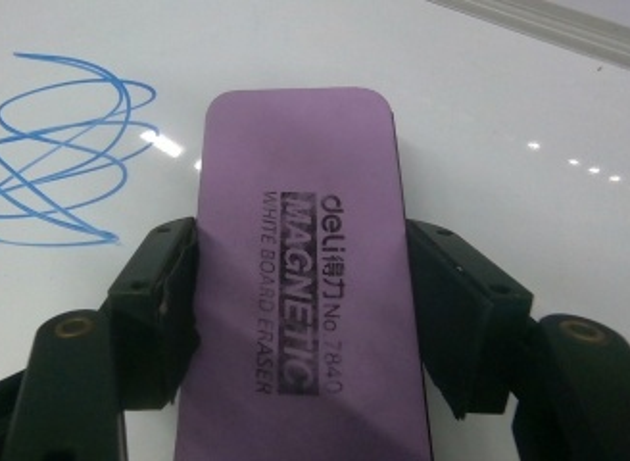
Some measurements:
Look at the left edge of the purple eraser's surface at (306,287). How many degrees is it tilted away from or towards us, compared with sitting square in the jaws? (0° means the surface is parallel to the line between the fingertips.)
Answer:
5° away from us
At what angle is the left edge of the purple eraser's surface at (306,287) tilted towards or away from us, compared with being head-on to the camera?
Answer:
2° towards us
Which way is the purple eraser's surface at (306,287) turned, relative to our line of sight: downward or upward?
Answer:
upward
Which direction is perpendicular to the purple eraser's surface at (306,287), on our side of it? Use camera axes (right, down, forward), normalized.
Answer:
(0.05, -0.29, -0.96)
